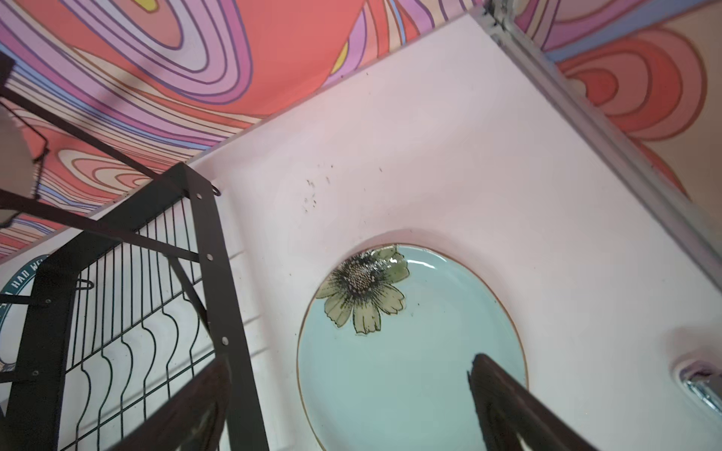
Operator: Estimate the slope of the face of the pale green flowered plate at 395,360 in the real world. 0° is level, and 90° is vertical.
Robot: 5 degrees
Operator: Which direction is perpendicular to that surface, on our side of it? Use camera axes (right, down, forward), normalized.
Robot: x=-0.21, y=-0.32, z=-0.92
